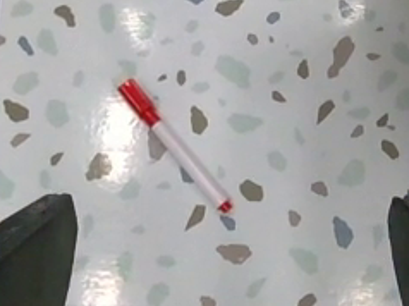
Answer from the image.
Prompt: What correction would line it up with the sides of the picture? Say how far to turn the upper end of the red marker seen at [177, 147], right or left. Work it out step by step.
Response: Ends: upper [123, 83]; lower [230, 211]
Result: Turn it right by 40°.

